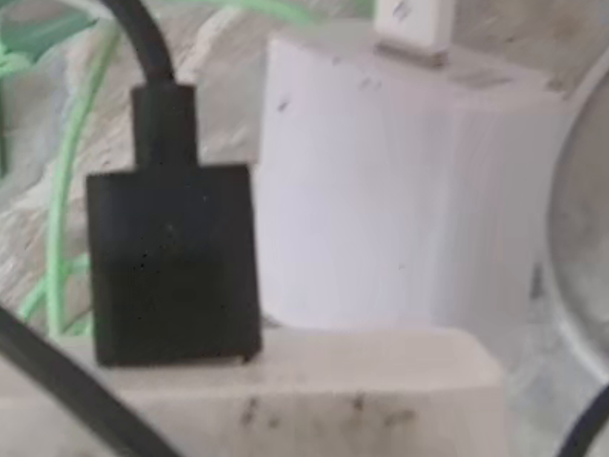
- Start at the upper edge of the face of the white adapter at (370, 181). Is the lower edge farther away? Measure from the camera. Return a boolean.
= True
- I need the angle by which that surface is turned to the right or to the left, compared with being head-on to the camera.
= To the left by 38 degrees.
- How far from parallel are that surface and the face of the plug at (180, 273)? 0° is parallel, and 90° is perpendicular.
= 49 degrees.
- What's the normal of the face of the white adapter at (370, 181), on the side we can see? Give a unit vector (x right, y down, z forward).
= (-0.65, 0.23, -0.72)
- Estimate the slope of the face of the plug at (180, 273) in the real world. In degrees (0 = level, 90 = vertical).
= 23 degrees.
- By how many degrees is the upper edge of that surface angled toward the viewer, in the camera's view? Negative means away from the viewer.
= -6
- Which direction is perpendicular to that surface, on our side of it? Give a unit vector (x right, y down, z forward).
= (0.02, -0.15, -0.99)
